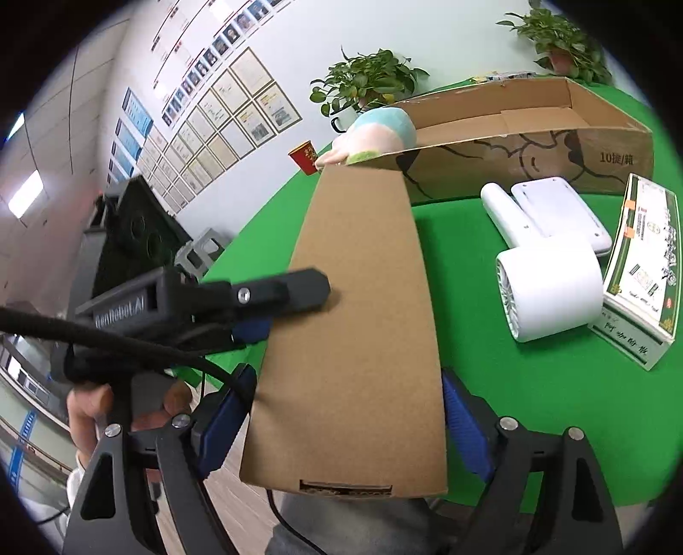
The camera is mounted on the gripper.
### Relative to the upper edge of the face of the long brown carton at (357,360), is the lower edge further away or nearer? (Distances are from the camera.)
nearer

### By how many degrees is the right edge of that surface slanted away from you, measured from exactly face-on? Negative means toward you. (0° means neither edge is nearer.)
3

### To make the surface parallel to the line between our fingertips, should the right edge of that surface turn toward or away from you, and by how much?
0 degrees

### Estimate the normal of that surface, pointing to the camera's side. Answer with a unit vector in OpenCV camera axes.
[0.00, -0.68, -0.73]

